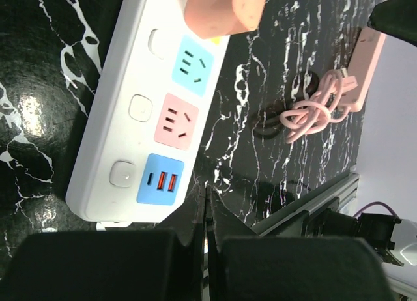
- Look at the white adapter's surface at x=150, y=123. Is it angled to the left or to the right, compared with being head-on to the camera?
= to the right
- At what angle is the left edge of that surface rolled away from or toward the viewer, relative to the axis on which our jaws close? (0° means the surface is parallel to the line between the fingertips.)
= toward the viewer by 46°
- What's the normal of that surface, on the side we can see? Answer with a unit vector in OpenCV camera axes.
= x=0.72, y=0.15, z=-0.68
